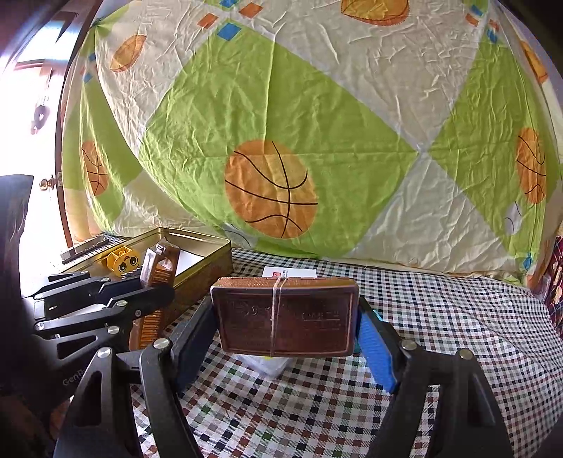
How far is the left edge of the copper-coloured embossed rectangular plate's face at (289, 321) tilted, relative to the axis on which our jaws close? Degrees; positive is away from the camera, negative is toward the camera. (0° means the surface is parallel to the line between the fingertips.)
6
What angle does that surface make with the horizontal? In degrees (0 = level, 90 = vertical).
73 degrees
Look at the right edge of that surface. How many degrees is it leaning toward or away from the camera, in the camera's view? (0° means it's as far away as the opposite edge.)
Toward the camera by 5 degrees
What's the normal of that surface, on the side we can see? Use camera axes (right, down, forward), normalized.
[-0.12, 0.03, -0.99]
